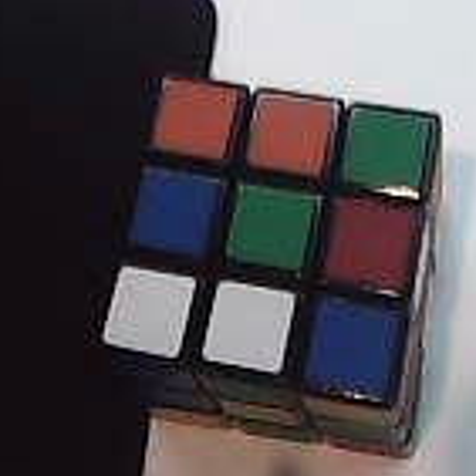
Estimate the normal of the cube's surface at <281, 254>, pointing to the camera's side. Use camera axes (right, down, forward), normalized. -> x=-0.13, y=-0.29, z=-0.95
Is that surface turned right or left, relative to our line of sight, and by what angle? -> Left by 6°.
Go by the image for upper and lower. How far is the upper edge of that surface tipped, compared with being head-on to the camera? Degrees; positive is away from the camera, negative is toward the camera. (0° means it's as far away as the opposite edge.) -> 16
